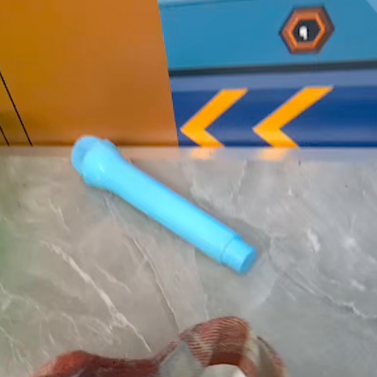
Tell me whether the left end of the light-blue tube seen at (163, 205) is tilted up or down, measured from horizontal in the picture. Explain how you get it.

Ends: left (74, 145); right (252, 264)
Result: Up.

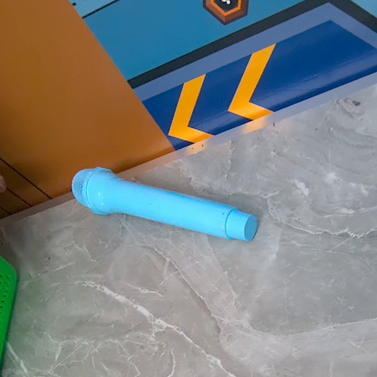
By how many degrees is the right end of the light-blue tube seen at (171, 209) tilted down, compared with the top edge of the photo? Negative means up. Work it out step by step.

Ends: right (256, 229); left (72, 186)
Result: 13

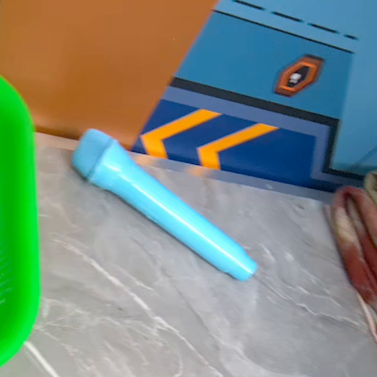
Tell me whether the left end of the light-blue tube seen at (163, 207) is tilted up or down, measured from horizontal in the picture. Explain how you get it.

Ends: left (78, 142); right (251, 275)
Result: Up.

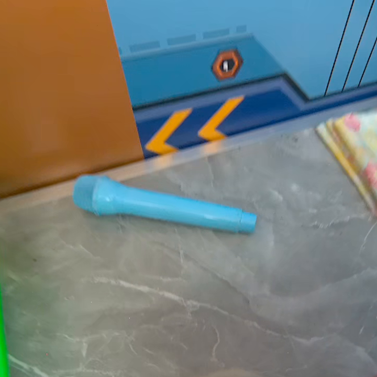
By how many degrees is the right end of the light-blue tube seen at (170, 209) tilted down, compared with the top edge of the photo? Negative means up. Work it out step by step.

Ends: right (255, 225); left (73, 191)
Result: 11

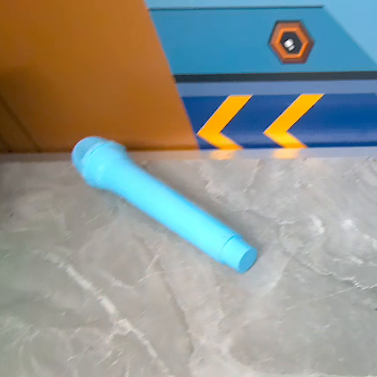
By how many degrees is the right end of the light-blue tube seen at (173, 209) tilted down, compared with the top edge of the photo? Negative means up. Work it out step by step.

Ends: right (253, 264); left (76, 144)
Result: 34

